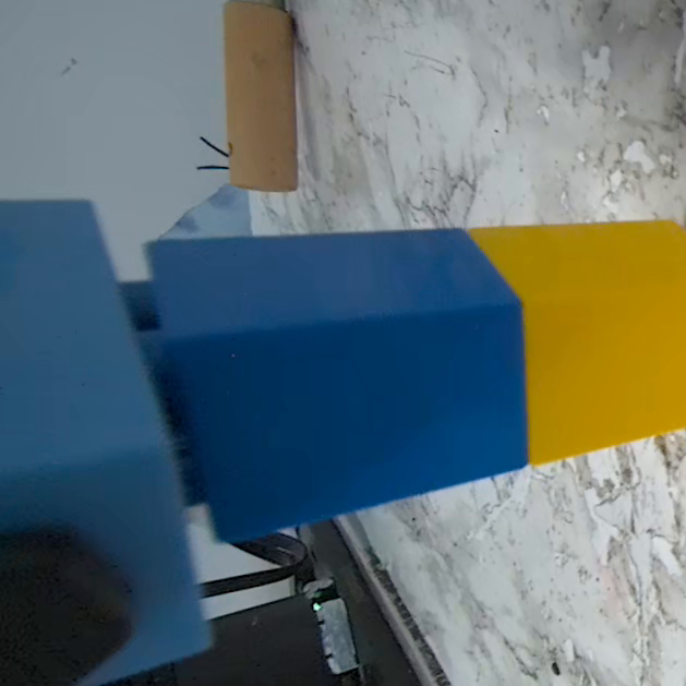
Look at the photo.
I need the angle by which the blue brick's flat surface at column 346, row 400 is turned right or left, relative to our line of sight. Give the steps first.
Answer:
Normal (right, down, forward): (0.19, 0.40, -0.90)
Result: right by 13 degrees
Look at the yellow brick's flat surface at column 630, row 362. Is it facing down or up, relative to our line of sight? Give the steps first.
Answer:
Normal (right, down, forward): (0.25, 0.40, -0.88)
Result: down
